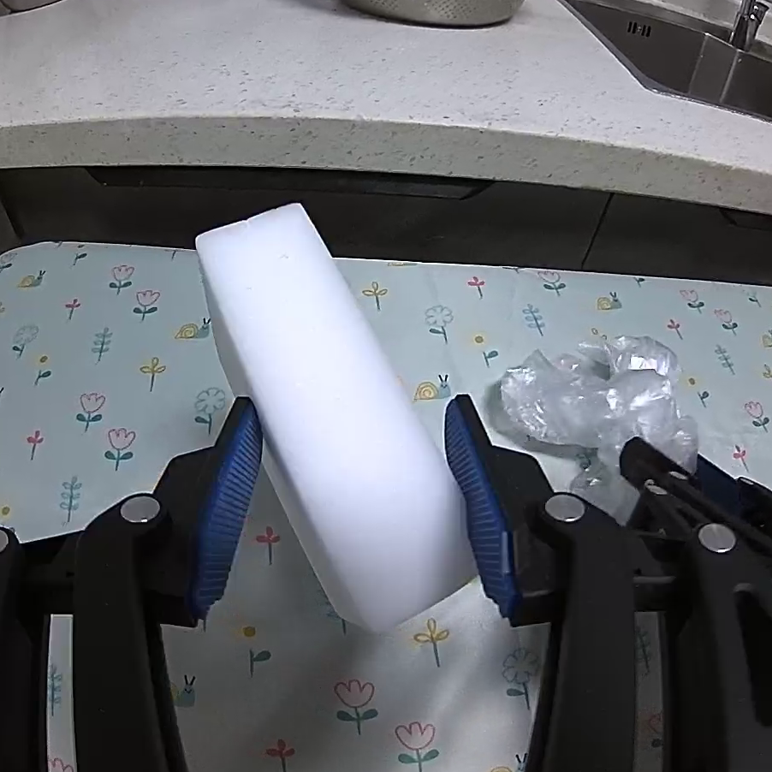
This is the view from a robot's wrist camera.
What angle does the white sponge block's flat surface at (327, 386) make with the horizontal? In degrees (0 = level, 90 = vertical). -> 15°
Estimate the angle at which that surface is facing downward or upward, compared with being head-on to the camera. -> up by 19°
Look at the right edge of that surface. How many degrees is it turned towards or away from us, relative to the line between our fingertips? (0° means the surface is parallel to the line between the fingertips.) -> away by 5°
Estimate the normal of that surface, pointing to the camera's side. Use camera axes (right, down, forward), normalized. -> x=0.16, y=-0.33, z=-0.93
